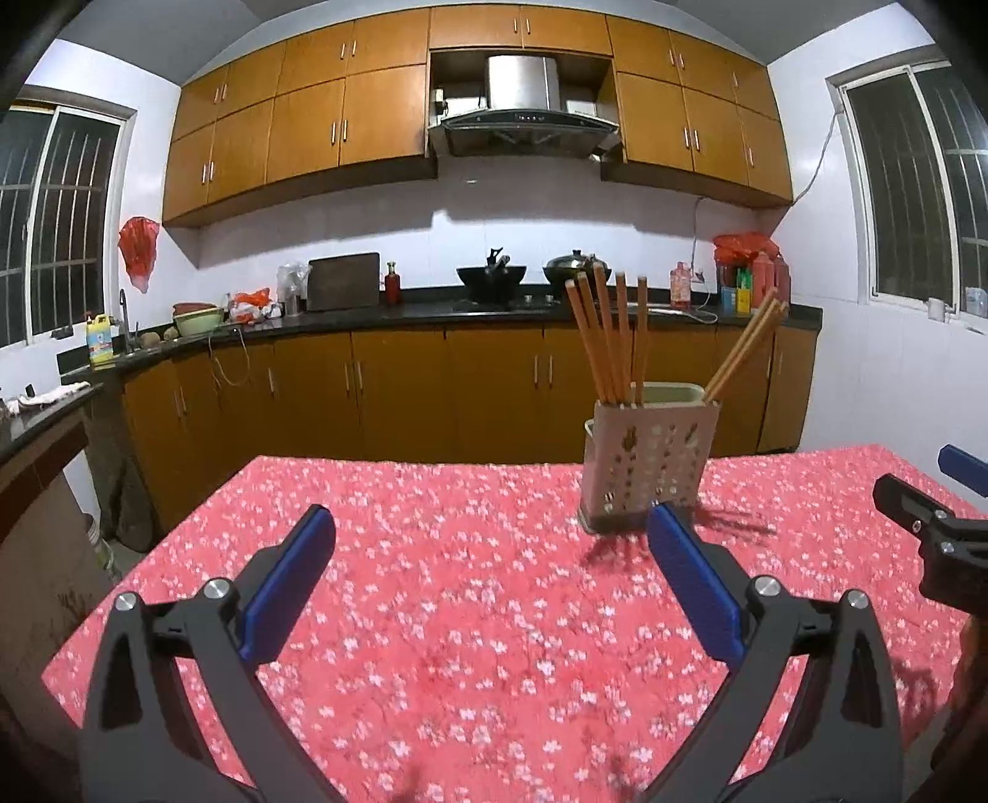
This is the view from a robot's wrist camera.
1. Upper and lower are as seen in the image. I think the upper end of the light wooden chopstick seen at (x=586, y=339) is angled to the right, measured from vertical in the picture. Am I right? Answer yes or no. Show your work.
Ends: upper (x=568, y=279); lower (x=602, y=399)
Result: No
